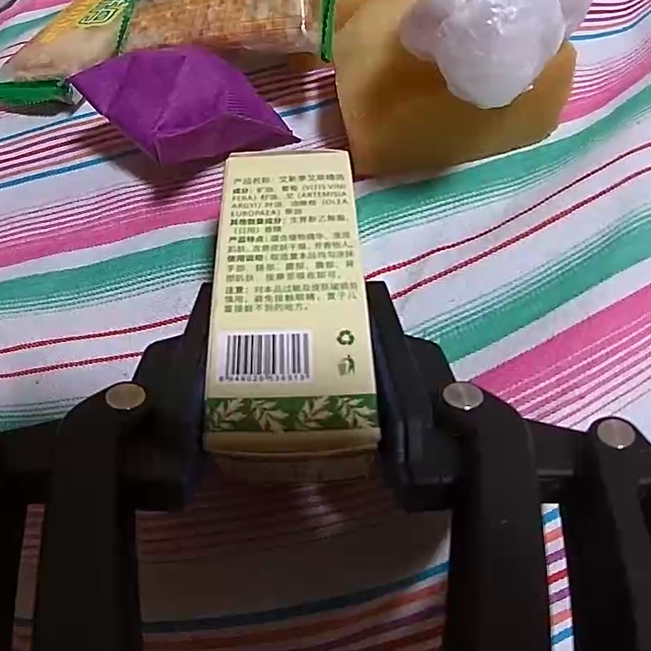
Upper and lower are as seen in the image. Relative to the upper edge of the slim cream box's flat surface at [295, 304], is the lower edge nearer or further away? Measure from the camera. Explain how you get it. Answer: Normal (right, down, forward): [0.00, -0.42, -0.91]
Result: Nearer
